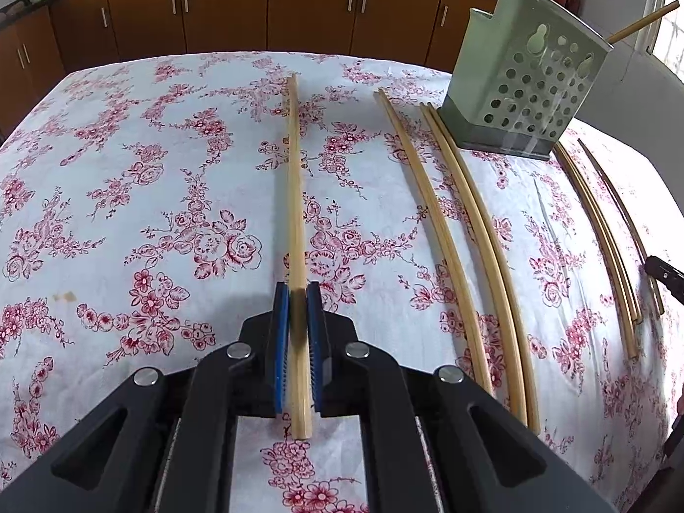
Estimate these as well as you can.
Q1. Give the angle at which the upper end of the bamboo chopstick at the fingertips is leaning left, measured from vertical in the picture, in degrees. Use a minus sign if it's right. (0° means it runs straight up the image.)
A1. 1

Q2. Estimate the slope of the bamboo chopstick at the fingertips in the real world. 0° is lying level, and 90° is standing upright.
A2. 0°

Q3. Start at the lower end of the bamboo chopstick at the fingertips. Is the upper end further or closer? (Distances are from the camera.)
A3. further

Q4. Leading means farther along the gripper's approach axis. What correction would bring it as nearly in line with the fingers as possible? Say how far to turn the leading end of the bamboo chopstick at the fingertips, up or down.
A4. turn it 37° down

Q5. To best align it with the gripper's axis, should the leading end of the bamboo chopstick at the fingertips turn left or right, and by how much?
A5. turn it 1° right

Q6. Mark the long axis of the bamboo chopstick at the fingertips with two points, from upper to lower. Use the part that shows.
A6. 292,75 and 301,439

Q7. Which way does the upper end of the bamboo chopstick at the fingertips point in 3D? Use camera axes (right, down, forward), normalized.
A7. (-0.10, -0.86, 0.50)

